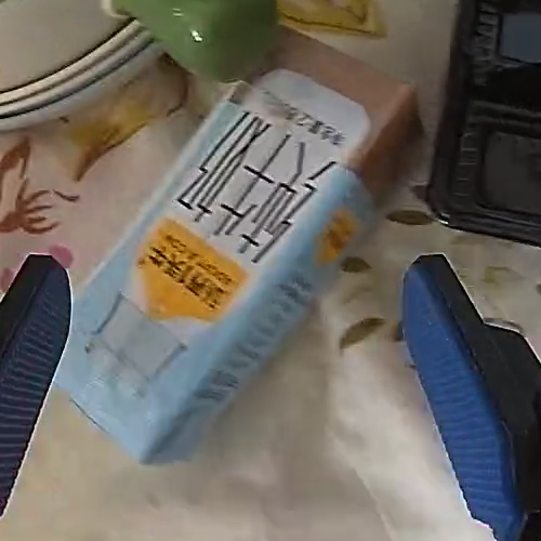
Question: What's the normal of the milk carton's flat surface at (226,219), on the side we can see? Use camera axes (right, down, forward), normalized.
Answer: x=-0.22, y=-0.20, z=-0.95

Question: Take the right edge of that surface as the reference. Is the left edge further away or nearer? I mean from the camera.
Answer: further away

